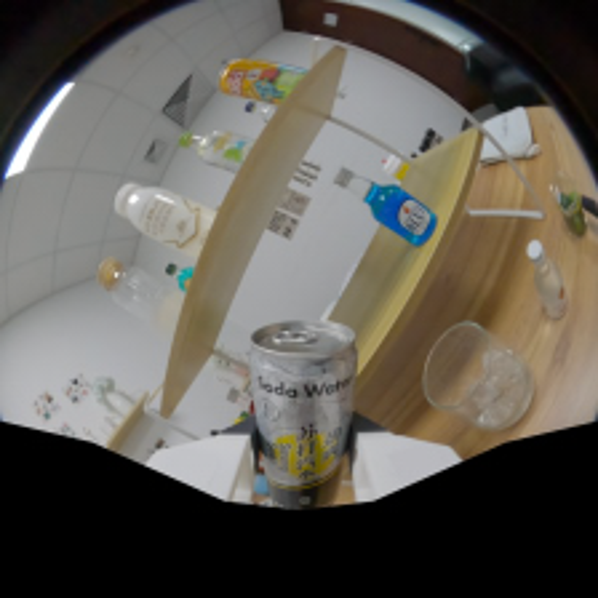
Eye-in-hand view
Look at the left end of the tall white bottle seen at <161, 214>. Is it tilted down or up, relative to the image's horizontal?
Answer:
up
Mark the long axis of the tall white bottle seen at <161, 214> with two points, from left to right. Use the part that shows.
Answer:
<117, 194> and <207, 236>
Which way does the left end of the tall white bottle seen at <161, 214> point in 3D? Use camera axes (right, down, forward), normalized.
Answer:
(-0.89, -0.45, -0.05)
